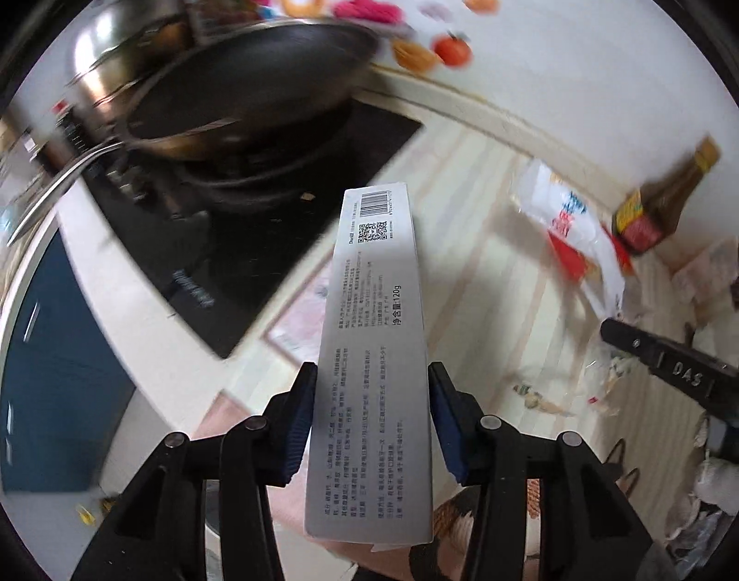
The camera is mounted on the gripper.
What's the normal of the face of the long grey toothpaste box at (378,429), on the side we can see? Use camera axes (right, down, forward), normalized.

x=-0.19, y=-0.65, z=-0.74

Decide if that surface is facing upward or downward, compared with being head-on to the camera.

Up.

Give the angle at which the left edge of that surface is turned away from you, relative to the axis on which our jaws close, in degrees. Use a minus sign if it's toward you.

11

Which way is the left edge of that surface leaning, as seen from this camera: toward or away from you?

Away.

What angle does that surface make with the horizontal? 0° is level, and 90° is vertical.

22 degrees.

